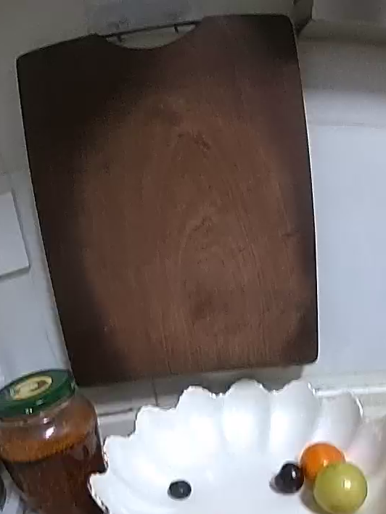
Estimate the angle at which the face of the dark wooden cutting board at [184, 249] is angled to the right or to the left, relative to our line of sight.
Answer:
2° left.
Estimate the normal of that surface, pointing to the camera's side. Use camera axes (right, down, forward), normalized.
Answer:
[-0.02, 0.13, -0.99]
